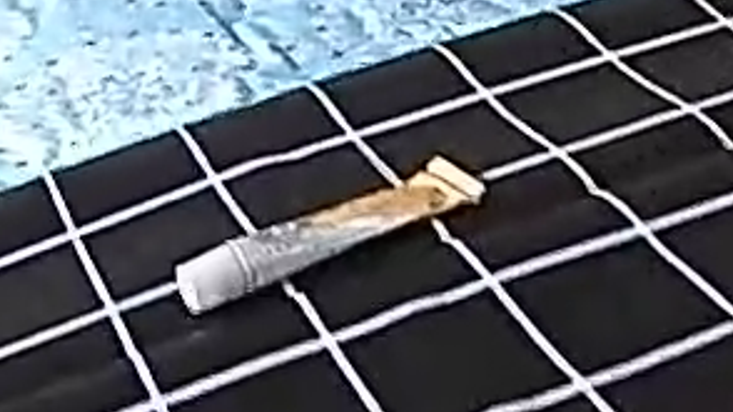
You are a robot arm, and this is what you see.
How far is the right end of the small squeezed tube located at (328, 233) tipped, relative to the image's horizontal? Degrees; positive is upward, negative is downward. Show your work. Ends: right (480, 174); left (178, 294)
Result: 22
